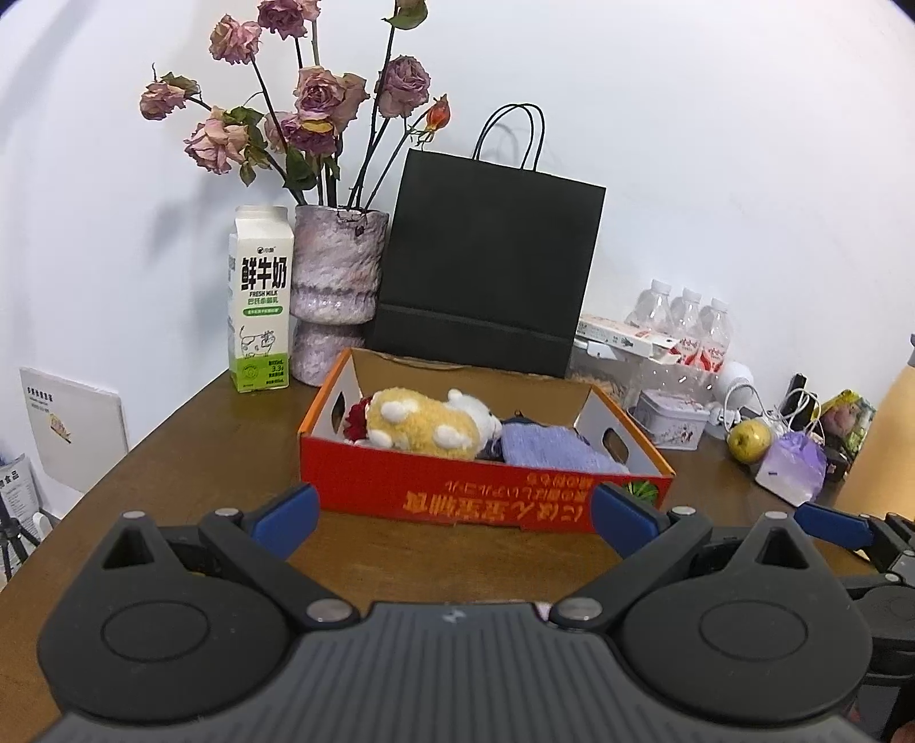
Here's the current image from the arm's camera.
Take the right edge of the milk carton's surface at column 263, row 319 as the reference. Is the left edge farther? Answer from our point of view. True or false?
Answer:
false
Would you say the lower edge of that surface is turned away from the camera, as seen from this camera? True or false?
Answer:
true
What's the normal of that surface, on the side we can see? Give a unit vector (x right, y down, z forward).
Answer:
[0.60, 0.35, -0.71]
